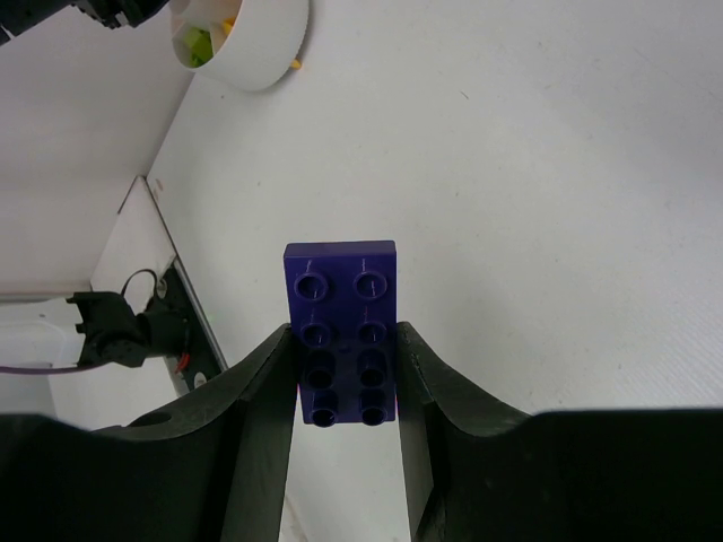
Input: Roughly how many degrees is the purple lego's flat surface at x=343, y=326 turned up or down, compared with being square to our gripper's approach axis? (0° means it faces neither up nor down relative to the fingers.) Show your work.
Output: Normal (right, down, forward): x=0.05, y=0.38, z=-0.92
Fingers: x=0.00, y=-0.76, z=0.65
Result: up by 27°
